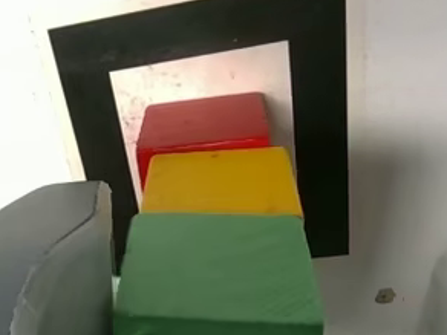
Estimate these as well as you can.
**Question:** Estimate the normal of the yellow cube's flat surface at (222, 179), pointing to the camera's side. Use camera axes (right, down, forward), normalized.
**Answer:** (-0.06, -0.90, -0.44)

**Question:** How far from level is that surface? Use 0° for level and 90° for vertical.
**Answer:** 90°.

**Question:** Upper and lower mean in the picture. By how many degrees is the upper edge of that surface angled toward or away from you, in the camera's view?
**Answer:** Away from me by 63°.

